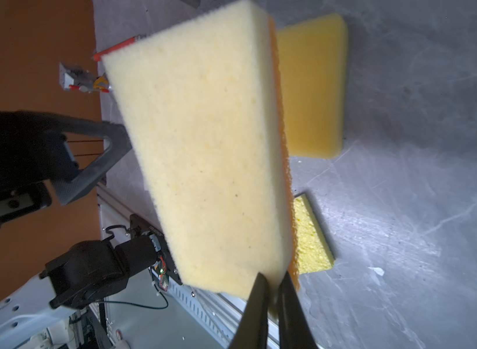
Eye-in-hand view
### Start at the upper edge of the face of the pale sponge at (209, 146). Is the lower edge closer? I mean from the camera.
No.

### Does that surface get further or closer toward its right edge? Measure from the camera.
Closer.

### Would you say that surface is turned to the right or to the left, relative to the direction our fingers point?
Left.

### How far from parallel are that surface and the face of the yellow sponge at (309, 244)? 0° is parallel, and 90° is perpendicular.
16°.

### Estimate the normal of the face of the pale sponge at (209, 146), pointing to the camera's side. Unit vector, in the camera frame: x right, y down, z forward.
[-0.50, 0.38, -0.78]

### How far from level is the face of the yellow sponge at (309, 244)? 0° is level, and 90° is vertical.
1°.

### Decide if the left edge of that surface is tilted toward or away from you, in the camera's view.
Away.

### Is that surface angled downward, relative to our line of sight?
Yes.

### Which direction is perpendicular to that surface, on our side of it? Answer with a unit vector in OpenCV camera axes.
[-0.66, 0.15, -0.74]

